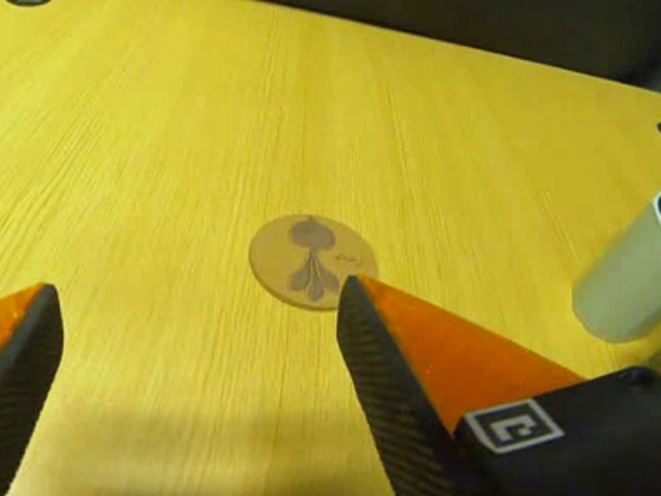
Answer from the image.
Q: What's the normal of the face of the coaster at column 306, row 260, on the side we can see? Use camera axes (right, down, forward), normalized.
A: x=0.32, y=-0.64, z=-0.70
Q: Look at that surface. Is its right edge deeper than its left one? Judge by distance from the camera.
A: yes
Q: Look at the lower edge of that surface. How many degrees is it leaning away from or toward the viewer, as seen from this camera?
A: toward by 40°
